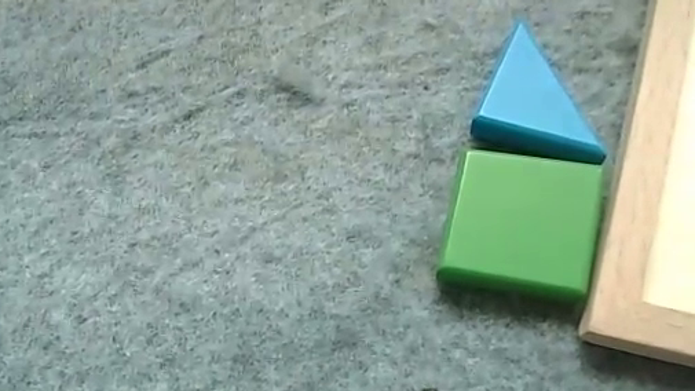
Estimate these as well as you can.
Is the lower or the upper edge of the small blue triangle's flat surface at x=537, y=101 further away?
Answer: The upper edge
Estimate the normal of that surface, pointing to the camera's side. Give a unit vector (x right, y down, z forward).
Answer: x=-0.07, y=-0.45, z=-0.89
